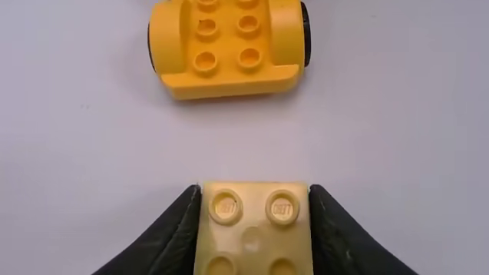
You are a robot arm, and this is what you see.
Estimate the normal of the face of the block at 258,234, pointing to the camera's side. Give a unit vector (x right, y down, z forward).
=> (-0.06, -0.26, -0.96)
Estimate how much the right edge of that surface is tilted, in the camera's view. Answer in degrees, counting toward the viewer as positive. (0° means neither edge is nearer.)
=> 1
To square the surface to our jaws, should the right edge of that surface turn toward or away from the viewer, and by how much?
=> turn it 2 deg away from the viewer
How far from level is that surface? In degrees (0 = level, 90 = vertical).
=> 6 deg
